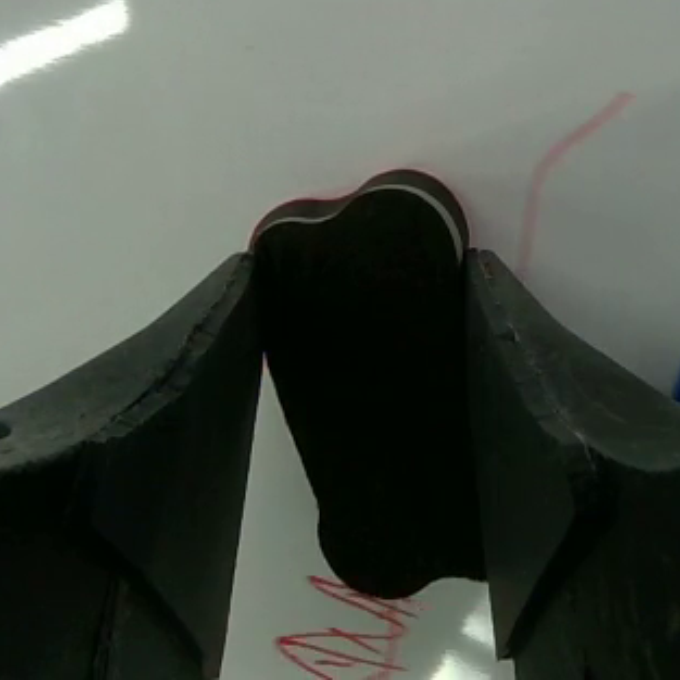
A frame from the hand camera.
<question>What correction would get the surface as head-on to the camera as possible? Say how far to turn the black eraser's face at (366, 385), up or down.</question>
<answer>turn it 26° up</answer>
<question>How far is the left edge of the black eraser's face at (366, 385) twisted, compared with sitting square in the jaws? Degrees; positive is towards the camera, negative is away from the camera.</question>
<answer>-7</answer>
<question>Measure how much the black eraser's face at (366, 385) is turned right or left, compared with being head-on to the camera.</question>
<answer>10° left</answer>
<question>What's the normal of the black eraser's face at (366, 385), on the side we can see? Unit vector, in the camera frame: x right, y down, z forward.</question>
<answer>[-0.18, 0.38, -0.91]</answer>
